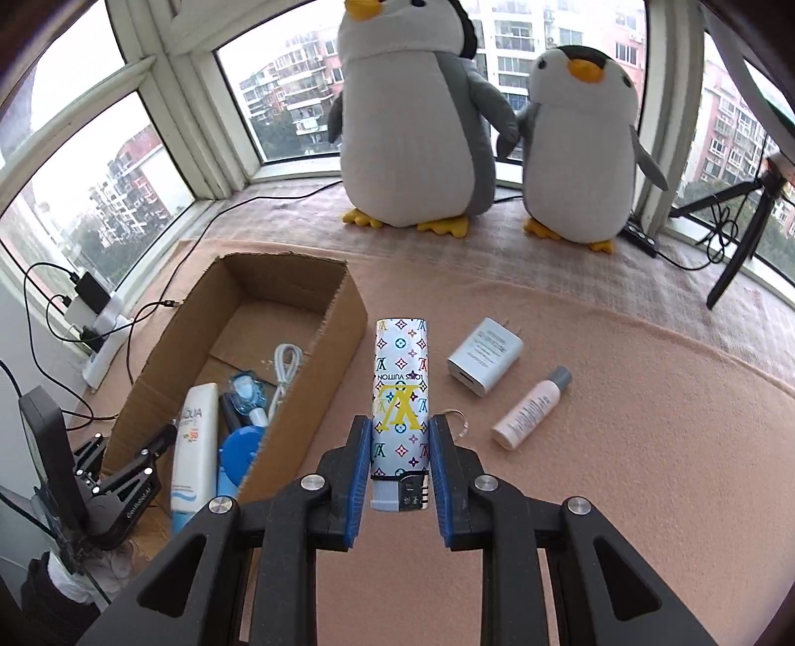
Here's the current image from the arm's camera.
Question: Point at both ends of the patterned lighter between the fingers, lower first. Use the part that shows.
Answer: (394, 511) and (405, 318)

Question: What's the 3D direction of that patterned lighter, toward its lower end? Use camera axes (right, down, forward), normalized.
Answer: (-0.06, 0.91, -0.41)

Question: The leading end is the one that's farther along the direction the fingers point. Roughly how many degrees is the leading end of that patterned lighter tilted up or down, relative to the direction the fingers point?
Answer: Up by 55 deg.

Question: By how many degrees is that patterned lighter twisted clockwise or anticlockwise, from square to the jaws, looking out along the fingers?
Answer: Clockwise by 4 deg.

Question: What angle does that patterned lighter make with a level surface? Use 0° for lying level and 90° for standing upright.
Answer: 11 deg.

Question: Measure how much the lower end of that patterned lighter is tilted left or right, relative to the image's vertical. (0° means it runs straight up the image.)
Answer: Left by 3 deg.

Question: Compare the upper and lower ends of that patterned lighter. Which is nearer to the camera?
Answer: Lower.

